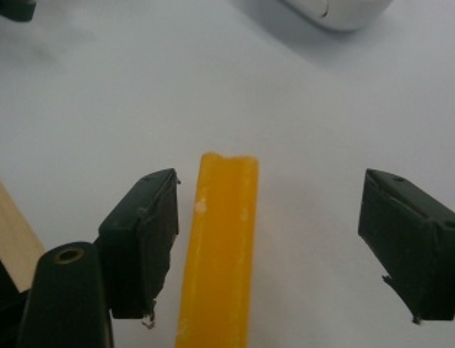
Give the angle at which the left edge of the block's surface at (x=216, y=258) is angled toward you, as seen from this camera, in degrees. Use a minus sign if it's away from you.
-5
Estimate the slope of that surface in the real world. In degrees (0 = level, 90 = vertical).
1°
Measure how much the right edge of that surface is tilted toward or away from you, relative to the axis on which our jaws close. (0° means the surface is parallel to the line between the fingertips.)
toward by 1°
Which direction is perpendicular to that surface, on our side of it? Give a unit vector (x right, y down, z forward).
(-0.05, -0.38, -0.92)
